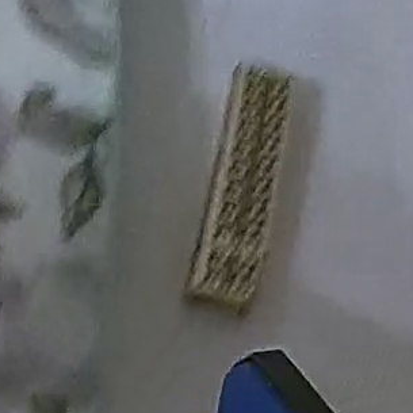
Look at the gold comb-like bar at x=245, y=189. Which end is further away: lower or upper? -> upper
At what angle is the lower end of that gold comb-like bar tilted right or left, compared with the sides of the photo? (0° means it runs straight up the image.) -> left by 12°
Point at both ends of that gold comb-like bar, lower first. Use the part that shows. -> x=217, y=310 and x=267, y=68
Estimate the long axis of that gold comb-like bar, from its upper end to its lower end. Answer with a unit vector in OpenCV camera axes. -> (-0.21, 0.89, -0.41)
